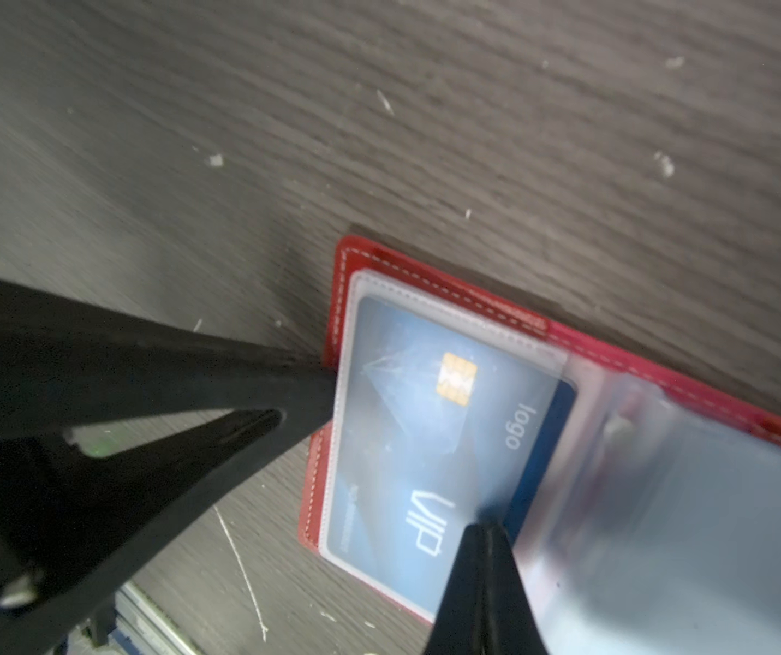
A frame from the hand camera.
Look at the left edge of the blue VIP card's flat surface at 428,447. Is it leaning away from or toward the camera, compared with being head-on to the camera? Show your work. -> Normal (right, down, forward): x=-0.55, y=0.23, z=-0.80
Result: Away
